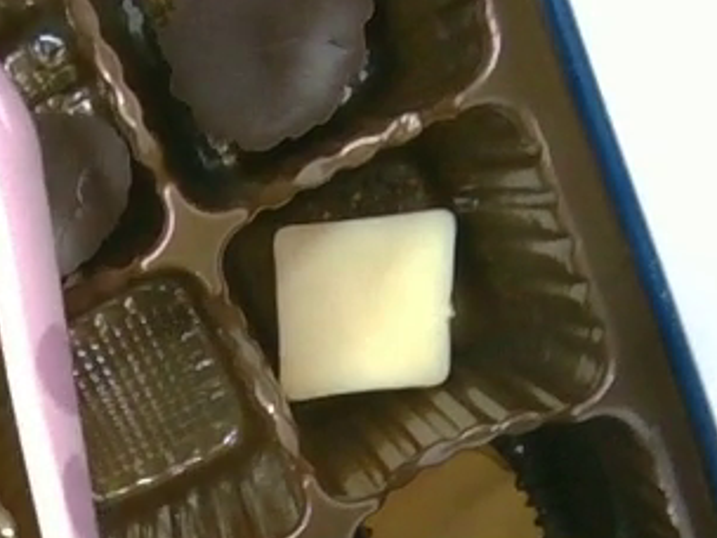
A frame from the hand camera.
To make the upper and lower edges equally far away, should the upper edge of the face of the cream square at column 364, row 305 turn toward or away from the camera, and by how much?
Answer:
turn it 7 degrees away from the camera
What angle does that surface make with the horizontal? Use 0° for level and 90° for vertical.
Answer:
3 degrees
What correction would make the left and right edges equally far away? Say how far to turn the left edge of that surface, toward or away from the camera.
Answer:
turn it 14 degrees away from the camera
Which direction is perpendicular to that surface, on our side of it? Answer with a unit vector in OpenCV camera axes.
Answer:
x=0.24, y=0.08, z=-0.97
